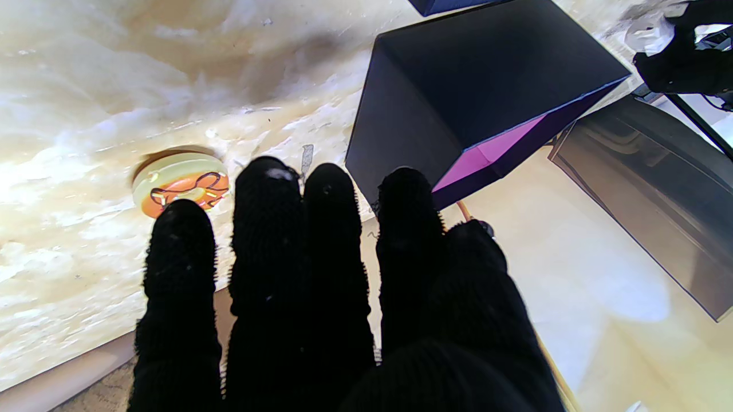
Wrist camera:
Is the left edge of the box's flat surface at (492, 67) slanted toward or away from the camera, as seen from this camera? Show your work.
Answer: Normal (right, down, forward): (0.15, -0.41, -0.90)
Result: Toward the camera
